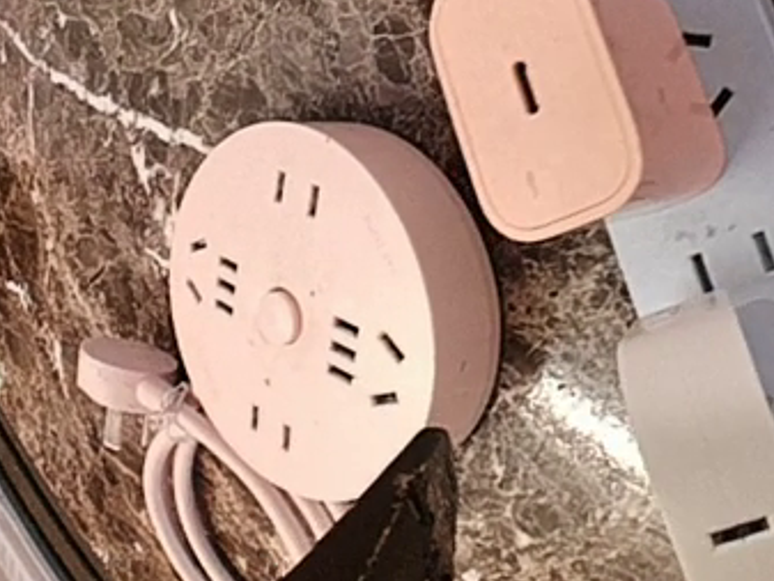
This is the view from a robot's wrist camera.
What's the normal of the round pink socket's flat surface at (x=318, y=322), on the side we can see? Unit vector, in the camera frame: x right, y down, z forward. x=-0.63, y=0.15, z=-0.76
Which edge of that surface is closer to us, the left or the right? the right edge
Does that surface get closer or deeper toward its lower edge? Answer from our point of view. deeper
